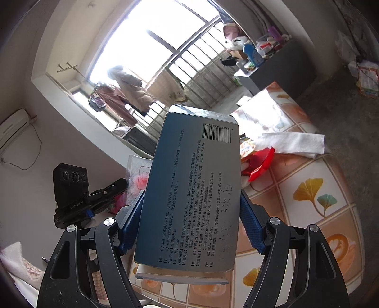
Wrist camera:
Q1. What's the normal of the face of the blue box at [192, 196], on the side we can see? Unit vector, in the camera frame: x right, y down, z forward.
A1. x=0.08, y=-0.39, z=-0.92

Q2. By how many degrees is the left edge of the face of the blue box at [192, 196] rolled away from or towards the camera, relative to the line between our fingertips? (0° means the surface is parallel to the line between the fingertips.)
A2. 6 degrees towards

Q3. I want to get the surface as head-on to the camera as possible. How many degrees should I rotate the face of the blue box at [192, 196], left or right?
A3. turn it 6 degrees left

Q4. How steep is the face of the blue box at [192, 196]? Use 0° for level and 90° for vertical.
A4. 60 degrees

